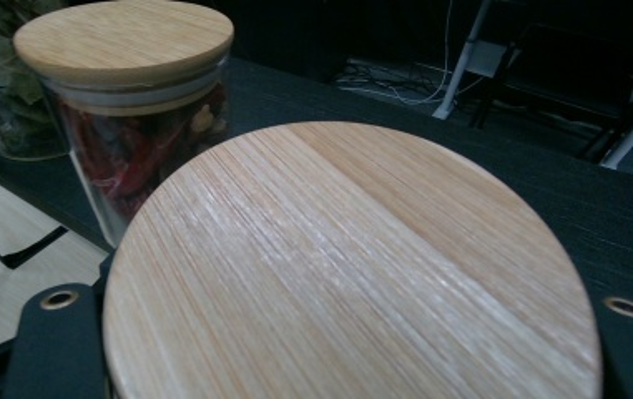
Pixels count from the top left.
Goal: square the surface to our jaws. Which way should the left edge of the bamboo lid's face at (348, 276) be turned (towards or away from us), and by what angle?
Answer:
turn it 3° towards us
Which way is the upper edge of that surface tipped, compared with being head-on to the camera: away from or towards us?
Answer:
away from us
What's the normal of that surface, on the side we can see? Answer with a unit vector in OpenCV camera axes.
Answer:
(0.03, -0.68, -0.74)
